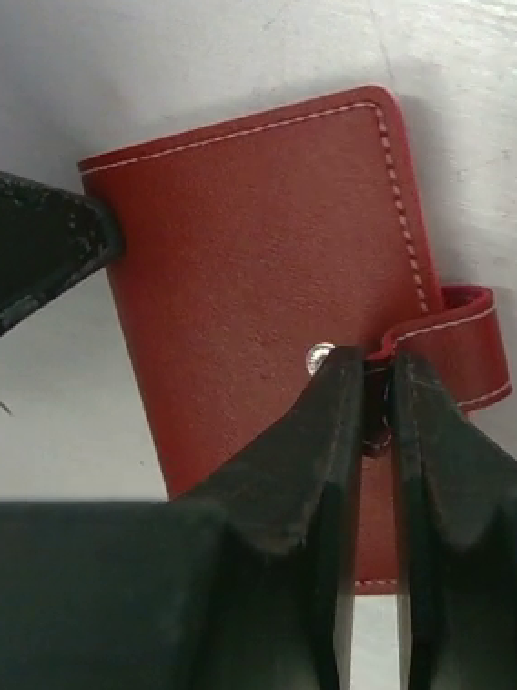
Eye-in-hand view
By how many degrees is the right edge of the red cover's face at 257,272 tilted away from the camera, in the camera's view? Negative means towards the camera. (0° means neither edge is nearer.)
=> -26
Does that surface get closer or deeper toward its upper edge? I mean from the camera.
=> Closer.
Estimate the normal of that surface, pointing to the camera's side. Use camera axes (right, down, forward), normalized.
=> [-0.42, 0.36, -0.83]
